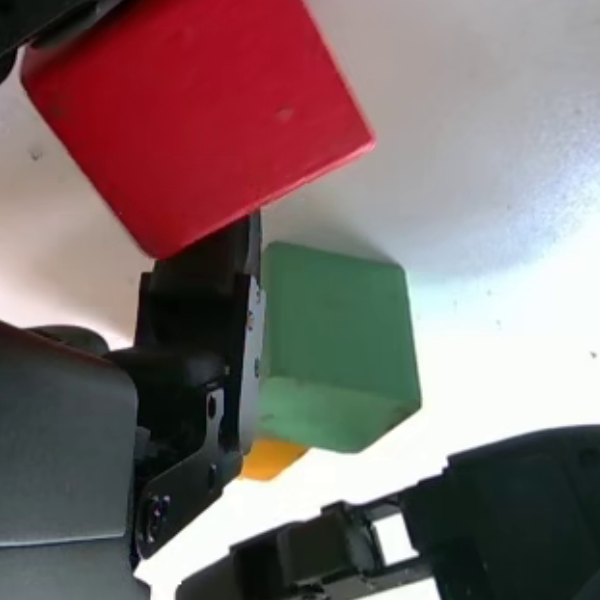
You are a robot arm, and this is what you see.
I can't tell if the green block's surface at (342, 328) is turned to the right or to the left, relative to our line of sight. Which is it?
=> right
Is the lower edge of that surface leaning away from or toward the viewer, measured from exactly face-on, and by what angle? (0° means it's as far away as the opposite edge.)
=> toward by 28°
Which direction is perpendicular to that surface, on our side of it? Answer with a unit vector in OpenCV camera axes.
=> (0.41, -0.45, -0.79)
